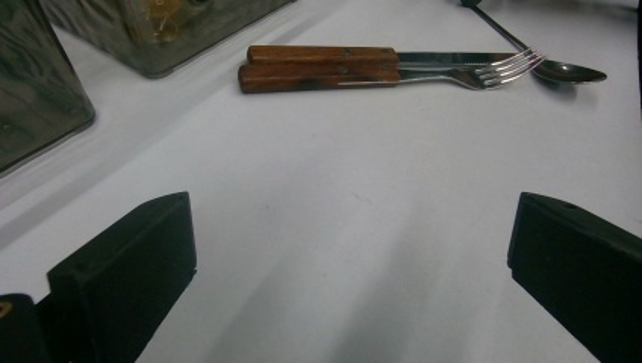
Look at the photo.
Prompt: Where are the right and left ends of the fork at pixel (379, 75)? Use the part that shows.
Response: (541, 75) and (238, 76)

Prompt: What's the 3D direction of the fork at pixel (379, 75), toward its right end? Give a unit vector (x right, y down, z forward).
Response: [0.96, -0.09, 0.27]

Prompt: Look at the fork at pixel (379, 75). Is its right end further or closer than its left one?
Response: Further

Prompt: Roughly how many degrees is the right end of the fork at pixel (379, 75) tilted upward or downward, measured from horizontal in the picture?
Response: 0 deg

